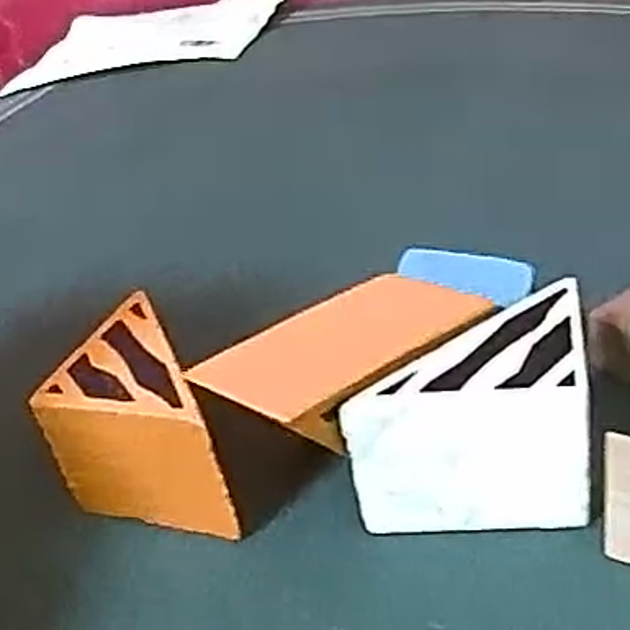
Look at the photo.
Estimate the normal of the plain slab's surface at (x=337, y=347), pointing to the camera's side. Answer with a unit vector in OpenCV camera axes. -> (-0.13, -0.90, -0.42)
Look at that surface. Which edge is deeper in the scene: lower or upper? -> the upper edge
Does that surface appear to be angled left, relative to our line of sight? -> yep
